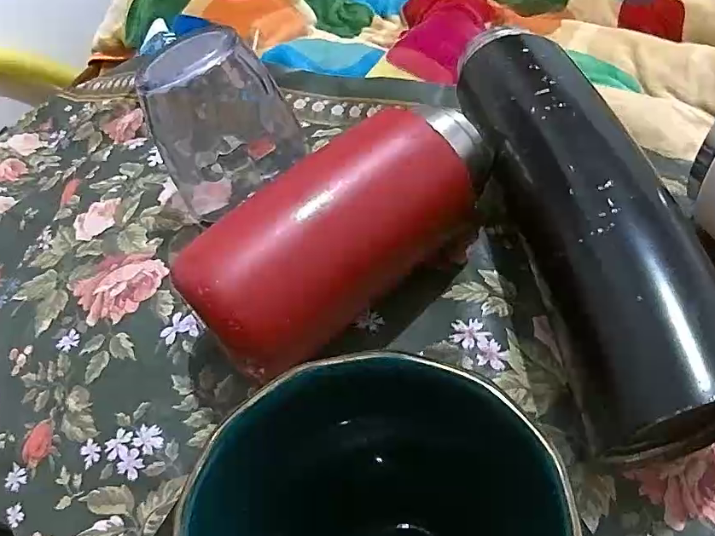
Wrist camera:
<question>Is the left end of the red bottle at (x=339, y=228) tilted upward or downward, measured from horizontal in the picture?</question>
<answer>down</answer>
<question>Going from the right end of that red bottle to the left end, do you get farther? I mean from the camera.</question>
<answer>no</answer>
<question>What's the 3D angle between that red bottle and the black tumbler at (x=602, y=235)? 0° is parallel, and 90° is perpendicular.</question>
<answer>55°</answer>
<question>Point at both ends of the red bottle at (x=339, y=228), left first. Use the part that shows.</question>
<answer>(x=212, y=336) and (x=472, y=127)</answer>
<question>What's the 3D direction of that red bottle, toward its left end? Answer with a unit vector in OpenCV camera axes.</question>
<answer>(-0.72, 0.62, -0.30)</answer>
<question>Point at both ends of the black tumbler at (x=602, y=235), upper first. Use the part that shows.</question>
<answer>(x=482, y=34) and (x=690, y=453)</answer>
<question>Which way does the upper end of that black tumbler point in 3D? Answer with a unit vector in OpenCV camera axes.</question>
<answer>(-0.12, -0.77, 0.62)</answer>
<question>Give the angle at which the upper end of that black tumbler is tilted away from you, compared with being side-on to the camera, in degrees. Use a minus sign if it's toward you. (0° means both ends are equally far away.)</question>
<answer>42</answer>
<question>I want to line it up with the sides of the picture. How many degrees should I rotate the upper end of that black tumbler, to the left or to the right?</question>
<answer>turn it 26° right</answer>
